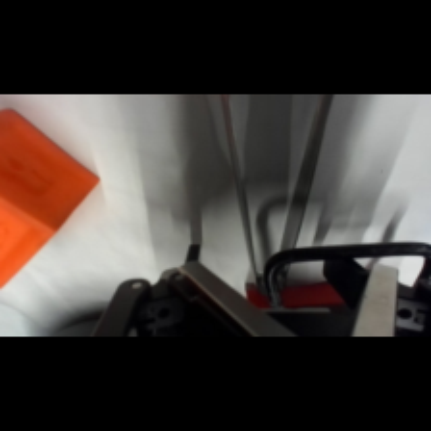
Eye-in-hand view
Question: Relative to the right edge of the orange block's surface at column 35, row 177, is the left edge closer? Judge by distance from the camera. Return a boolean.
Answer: True

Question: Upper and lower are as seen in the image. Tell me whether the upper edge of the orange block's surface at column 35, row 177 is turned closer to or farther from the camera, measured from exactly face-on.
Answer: Farther.

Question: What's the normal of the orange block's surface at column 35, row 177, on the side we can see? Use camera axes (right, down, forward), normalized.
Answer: x=0.76, y=-0.54, z=-0.34

